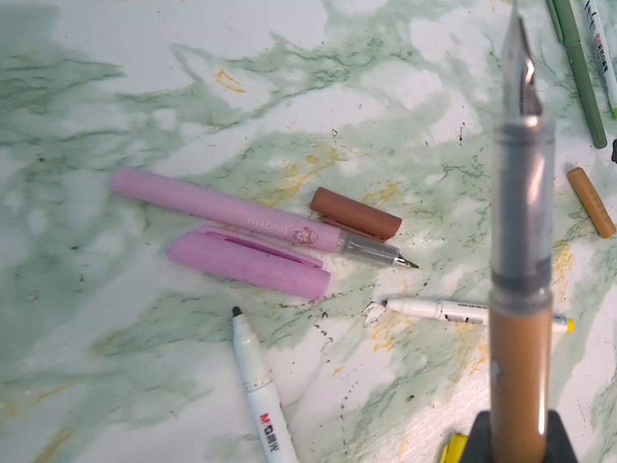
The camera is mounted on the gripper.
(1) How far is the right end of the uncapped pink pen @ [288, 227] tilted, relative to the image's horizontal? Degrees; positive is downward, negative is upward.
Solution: 15
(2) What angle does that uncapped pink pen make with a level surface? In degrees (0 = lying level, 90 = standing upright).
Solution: 1 deg
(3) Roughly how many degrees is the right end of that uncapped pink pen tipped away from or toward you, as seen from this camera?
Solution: 2 deg away
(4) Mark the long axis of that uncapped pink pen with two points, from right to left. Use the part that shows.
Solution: [413, 261] and [111, 179]
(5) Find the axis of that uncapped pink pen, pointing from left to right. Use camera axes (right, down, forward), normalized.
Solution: [0.96, 0.28, 0.08]
